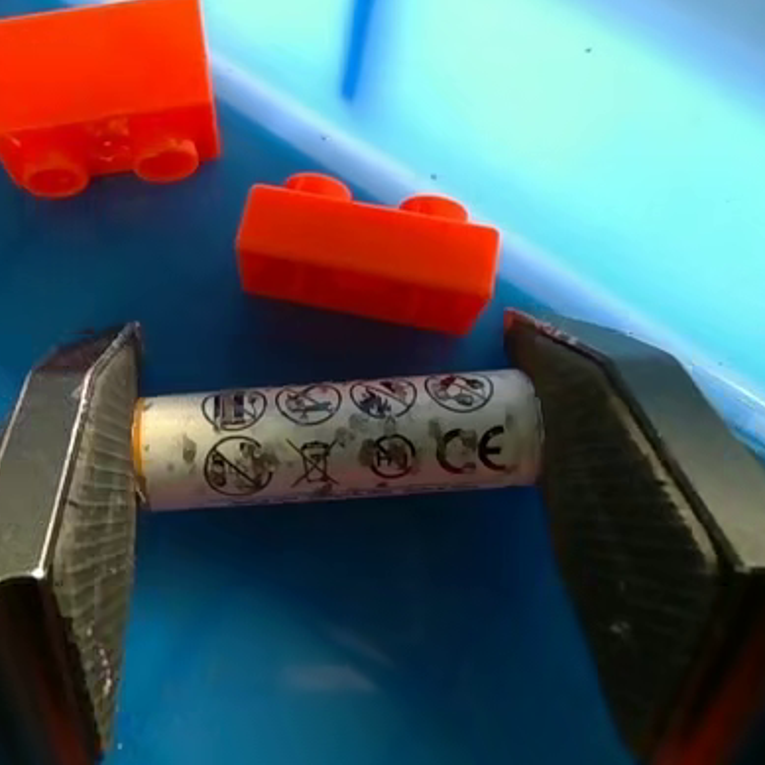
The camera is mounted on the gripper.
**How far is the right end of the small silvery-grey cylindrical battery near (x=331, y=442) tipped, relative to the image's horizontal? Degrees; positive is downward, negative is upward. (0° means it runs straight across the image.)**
-3

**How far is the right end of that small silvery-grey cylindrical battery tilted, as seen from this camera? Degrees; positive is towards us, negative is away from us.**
-2

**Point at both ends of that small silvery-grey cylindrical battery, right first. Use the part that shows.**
(x=541, y=430) and (x=134, y=453)

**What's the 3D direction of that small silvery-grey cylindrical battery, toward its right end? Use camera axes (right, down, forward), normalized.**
x=0.99, y=-0.07, z=0.10

